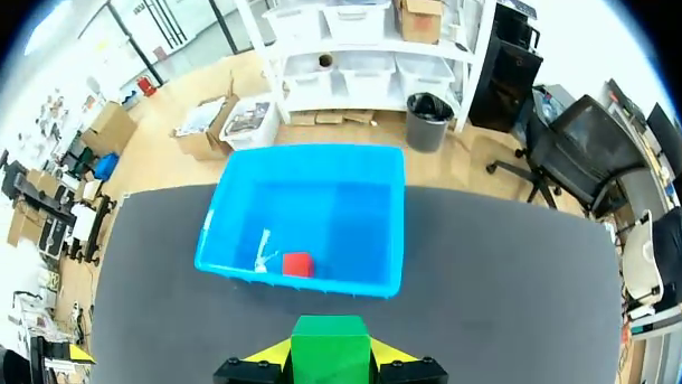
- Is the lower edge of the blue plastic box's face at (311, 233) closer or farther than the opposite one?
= Closer
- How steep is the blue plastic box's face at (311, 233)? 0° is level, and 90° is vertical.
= 2°
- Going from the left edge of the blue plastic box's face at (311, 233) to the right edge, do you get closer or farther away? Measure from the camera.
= Closer
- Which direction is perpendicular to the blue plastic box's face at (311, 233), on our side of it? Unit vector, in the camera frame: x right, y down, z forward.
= x=-0.12, y=-0.52, z=-0.84
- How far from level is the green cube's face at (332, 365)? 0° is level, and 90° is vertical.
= 14°
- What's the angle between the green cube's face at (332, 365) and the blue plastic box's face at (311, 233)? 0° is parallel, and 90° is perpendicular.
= 13°
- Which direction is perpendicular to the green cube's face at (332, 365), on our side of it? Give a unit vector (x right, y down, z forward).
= x=0.02, y=-0.37, z=-0.93
